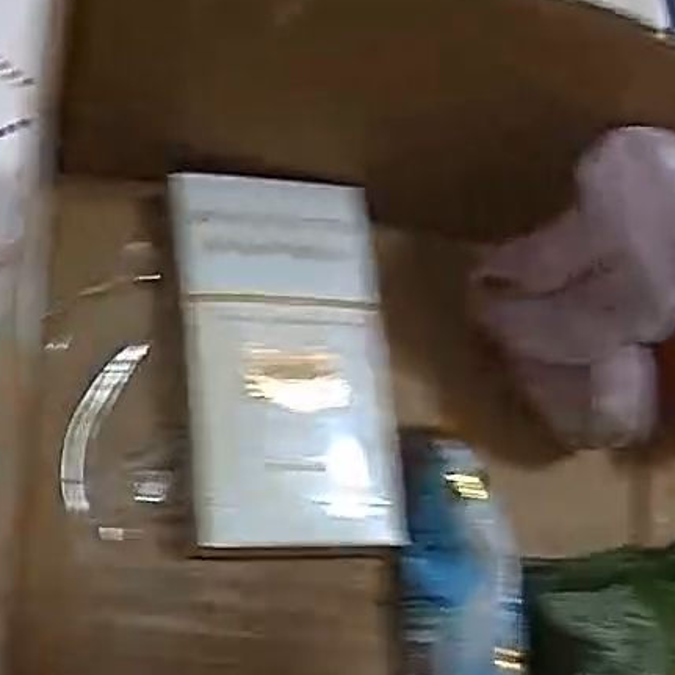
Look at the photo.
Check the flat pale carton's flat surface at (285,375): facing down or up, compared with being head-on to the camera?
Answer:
Up
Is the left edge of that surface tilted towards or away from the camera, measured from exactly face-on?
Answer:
Towards the camera
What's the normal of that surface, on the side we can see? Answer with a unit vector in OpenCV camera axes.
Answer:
[0.37, -0.34, -0.87]
